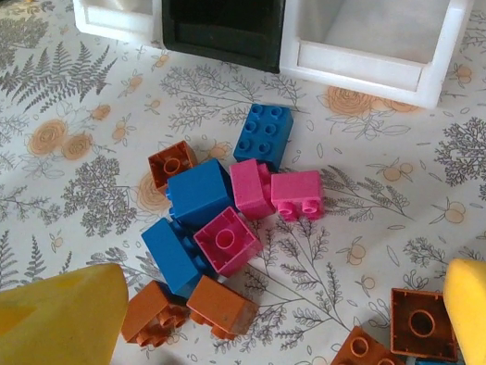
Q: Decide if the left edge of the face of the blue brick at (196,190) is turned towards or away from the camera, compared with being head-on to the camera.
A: Away from the camera.
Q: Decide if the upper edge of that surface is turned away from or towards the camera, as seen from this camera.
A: Away from the camera.
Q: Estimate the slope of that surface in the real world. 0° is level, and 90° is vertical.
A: 1 deg.
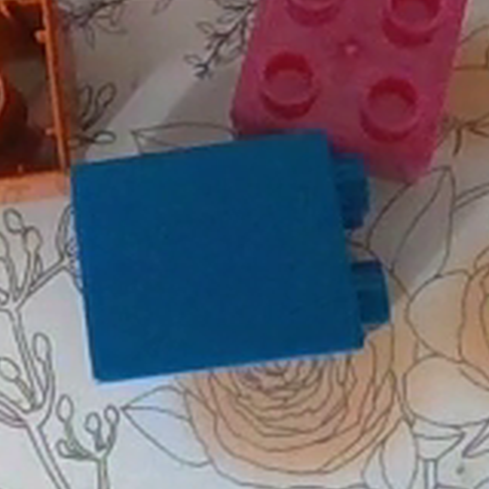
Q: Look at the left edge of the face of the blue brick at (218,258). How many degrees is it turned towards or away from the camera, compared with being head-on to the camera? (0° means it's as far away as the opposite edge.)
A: 3 deg away from the camera.
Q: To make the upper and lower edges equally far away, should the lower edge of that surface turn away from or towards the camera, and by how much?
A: Turn it 6 deg away from the camera.
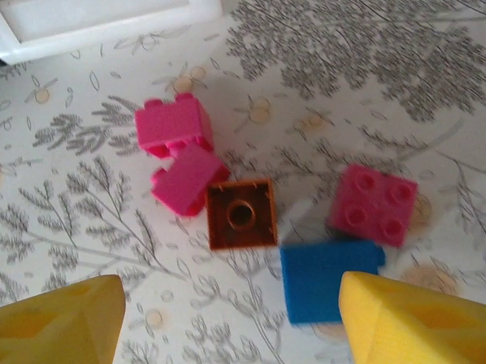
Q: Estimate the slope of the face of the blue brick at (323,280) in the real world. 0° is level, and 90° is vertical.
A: 1 deg.
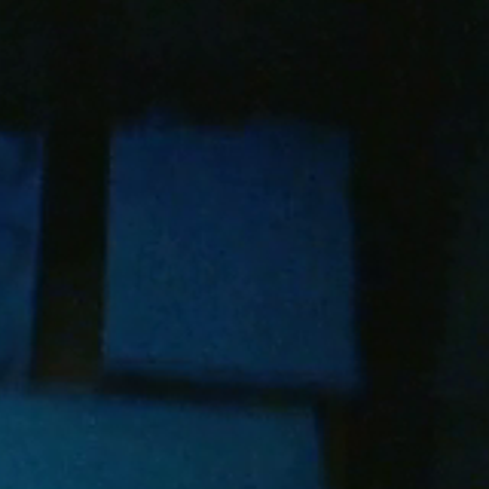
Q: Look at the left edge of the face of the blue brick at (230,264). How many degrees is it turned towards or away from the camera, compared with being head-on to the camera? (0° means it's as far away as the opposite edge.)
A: 6 deg towards the camera.
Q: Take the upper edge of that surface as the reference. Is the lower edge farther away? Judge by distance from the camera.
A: No.
